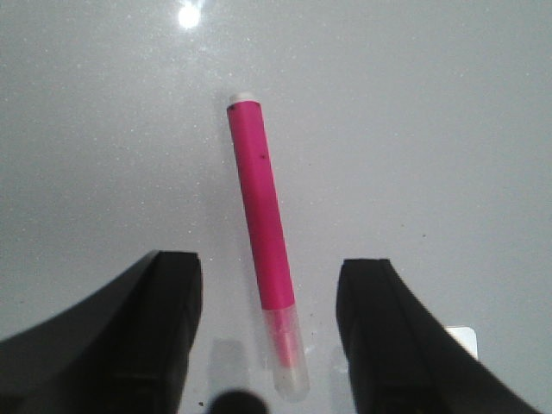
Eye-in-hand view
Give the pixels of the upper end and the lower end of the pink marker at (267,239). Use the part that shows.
(239,93) and (297,400)
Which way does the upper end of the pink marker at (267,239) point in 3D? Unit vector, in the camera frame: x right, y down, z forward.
(-0.18, -0.98, -0.04)
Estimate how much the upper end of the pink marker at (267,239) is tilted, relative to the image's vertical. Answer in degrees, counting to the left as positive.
11
